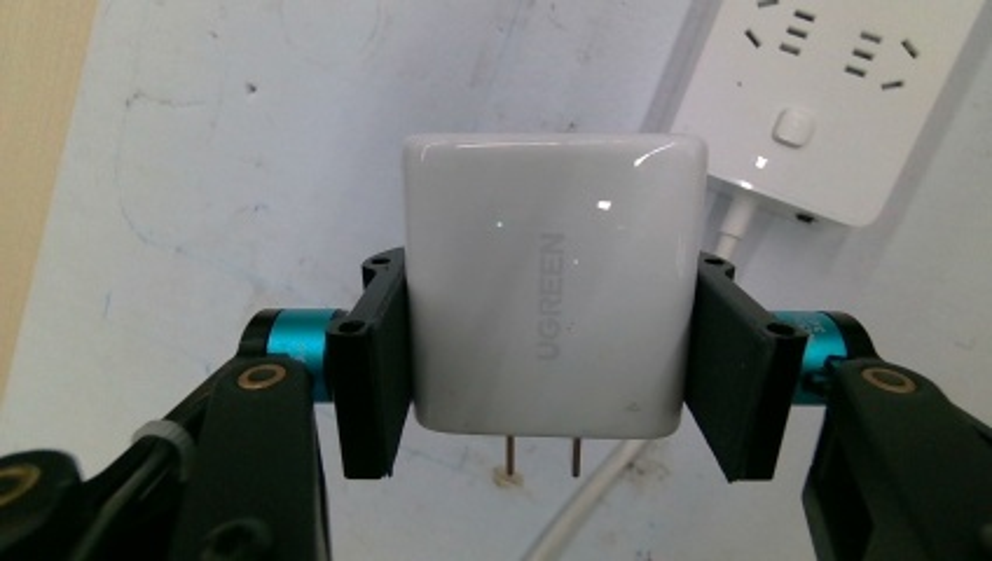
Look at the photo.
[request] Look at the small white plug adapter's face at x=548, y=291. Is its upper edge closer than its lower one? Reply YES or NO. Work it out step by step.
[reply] Normal (right, down, forward): (-0.08, 0.20, -0.98)
Result: YES
